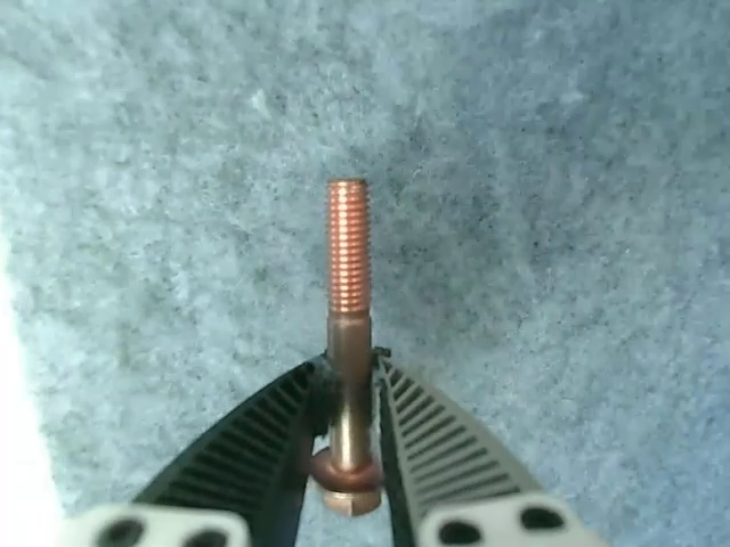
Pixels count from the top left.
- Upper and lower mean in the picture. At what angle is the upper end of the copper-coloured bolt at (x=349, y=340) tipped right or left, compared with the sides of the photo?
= Left by 1°.
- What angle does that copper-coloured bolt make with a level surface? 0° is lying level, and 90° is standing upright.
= 16°.
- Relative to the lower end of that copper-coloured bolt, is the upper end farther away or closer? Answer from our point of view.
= Closer.
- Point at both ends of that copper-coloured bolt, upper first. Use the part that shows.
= (x=348, y=179) and (x=351, y=515)
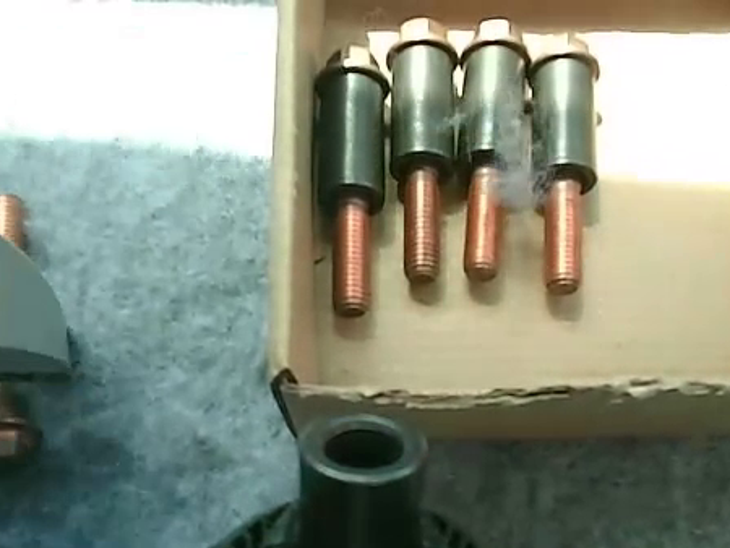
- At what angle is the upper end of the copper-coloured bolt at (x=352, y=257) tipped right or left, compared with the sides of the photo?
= Right by 1°.
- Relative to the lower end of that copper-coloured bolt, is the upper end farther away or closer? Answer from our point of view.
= Farther away.
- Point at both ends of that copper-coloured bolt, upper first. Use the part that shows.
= (x=352, y=197) and (x=351, y=316)
